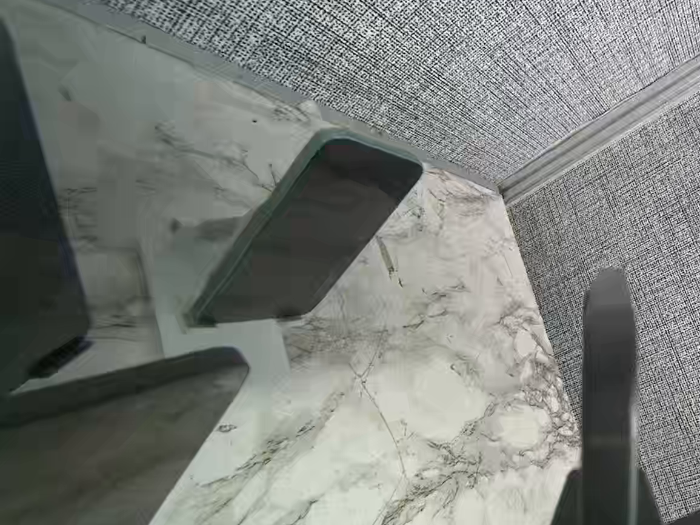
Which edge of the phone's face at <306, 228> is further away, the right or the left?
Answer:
Right
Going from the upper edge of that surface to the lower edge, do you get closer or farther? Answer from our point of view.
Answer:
Farther
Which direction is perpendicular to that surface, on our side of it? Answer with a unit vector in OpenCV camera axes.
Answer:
(0.42, 0.74, -0.53)
